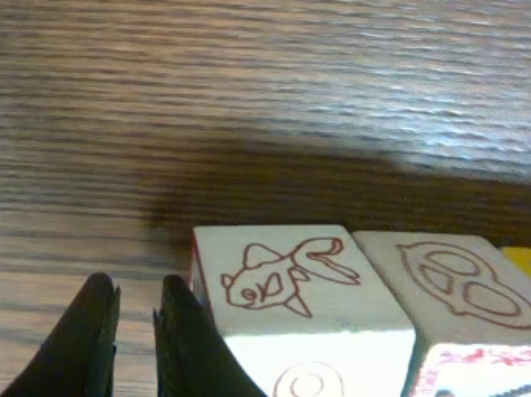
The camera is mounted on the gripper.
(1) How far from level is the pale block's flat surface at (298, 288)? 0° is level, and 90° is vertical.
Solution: 88 degrees
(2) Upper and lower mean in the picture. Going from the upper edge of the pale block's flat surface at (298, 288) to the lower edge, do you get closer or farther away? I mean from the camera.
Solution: closer
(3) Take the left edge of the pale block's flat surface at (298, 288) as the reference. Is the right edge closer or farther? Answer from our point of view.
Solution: farther
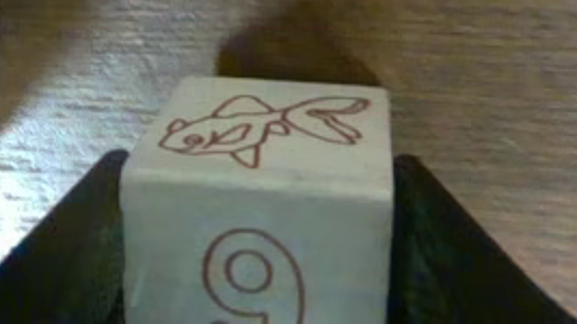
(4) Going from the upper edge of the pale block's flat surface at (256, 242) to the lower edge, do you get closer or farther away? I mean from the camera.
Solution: farther away
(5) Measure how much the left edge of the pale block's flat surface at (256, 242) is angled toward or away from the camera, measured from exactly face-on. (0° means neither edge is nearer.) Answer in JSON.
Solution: {"direction": "away", "degrees": 7}
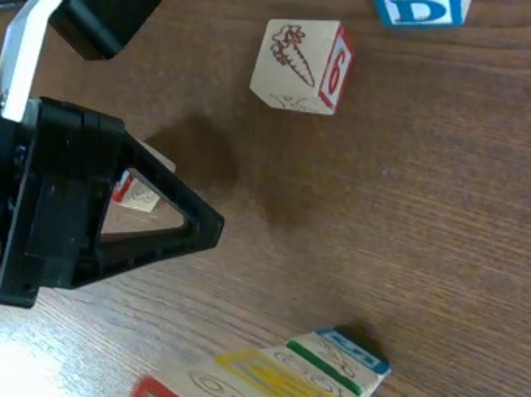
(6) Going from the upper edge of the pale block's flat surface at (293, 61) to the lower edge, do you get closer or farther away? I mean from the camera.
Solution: closer
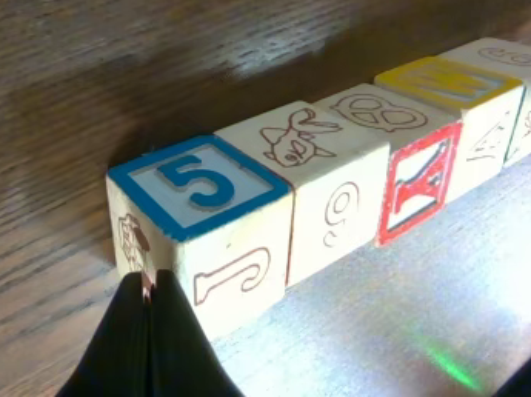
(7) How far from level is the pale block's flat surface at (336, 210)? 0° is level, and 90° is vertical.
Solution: 1 degree
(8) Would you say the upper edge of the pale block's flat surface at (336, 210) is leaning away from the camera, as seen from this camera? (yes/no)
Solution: no
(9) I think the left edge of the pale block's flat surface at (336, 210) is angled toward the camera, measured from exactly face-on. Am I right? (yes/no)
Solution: yes
